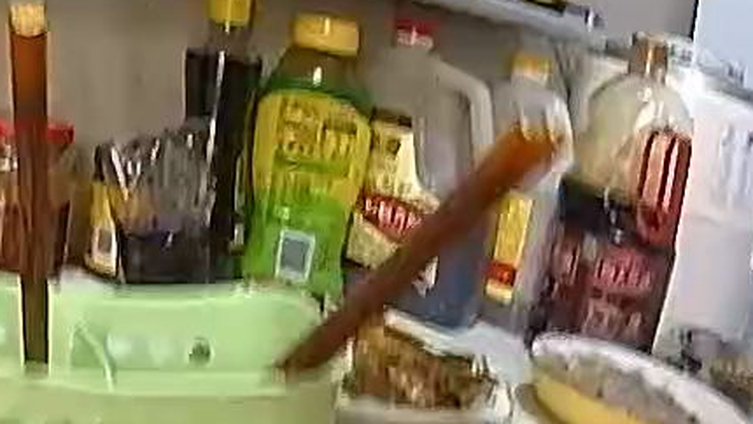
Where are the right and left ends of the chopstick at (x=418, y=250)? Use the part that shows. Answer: (x=548, y=122) and (x=286, y=379)
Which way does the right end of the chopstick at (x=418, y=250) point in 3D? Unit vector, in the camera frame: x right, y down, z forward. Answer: [0.61, -0.63, -0.48]
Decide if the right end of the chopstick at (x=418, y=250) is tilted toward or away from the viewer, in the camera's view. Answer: toward
